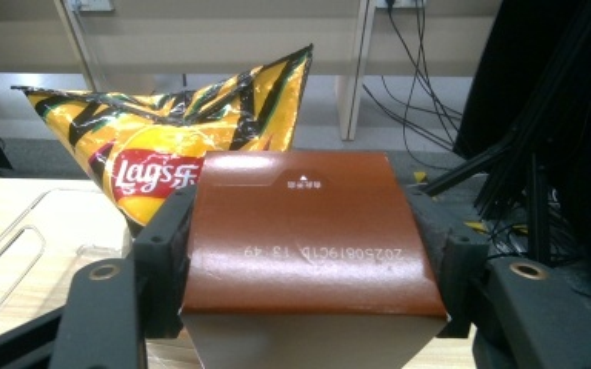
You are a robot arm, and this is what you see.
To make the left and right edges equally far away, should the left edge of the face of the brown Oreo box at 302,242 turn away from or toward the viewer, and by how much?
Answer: Turn it 9 degrees away from the viewer.
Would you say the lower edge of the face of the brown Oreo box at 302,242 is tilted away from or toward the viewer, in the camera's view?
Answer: Toward the viewer.
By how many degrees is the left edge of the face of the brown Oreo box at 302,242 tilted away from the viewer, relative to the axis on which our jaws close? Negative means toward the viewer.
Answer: -2
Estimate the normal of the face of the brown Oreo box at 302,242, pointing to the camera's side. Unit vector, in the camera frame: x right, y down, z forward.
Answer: [0.10, -0.70, -0.70]
